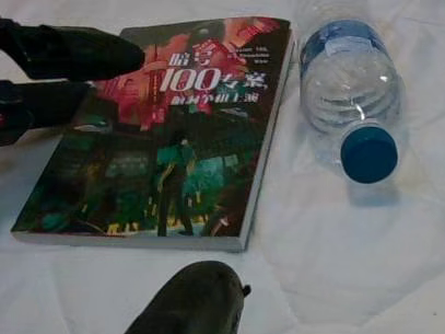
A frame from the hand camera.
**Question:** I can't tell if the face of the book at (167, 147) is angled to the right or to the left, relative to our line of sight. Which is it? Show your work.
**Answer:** Normal (right, down, forward): [-0.32, -0.64, -0.70]
Result: To the left

